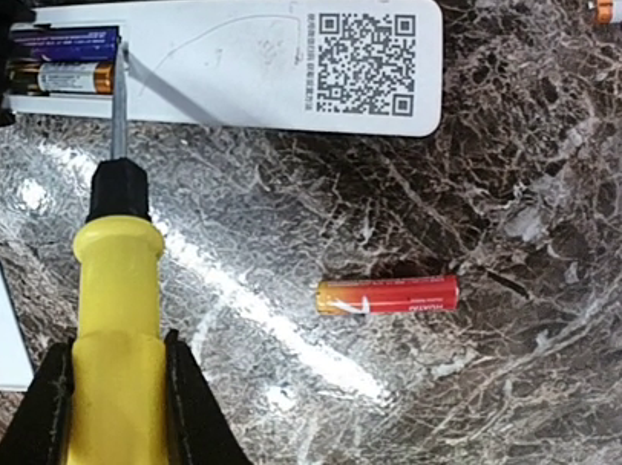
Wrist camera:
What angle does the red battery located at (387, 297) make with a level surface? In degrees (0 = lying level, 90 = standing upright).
1 degree.

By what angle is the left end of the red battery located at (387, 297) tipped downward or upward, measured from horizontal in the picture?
Down by 3 degrees.

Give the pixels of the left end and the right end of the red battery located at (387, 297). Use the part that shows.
(316, 299) and (458, 292)

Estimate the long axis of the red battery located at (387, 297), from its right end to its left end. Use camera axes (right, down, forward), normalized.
(-0.99, 0.03, 0.10)

